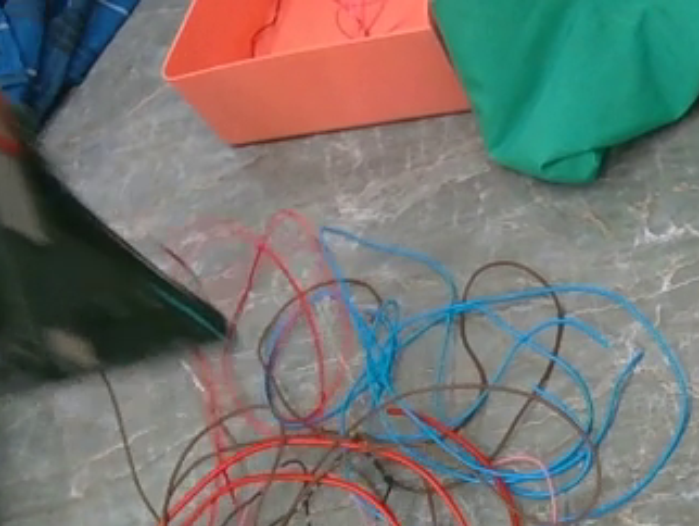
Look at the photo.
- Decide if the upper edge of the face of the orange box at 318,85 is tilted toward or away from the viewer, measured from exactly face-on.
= Toward the viewer.
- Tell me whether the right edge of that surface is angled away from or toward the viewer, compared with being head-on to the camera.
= Toward the viewer.
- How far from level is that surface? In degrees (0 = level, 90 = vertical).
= 88 degrees.
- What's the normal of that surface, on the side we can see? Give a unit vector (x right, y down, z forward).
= [-0.27, 0.83, -0.49]
